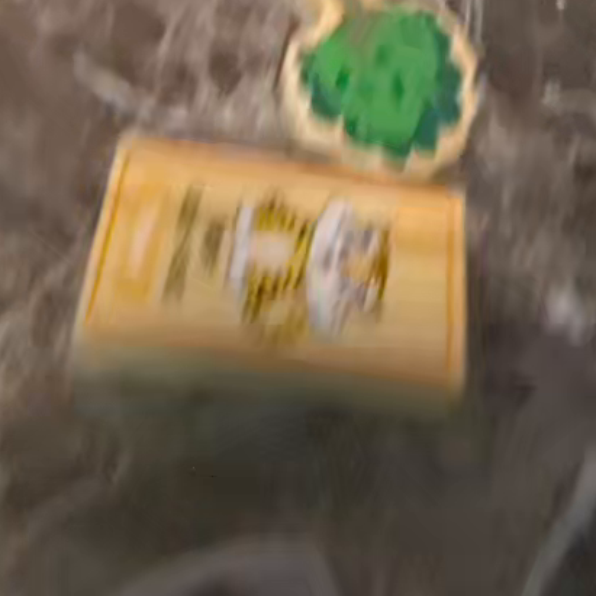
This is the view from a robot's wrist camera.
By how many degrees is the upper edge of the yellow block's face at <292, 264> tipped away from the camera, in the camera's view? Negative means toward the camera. 20
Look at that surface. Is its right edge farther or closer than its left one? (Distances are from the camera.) Farther
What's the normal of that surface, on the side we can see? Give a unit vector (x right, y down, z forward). x=0.15, y=-0.31, z=-0.94
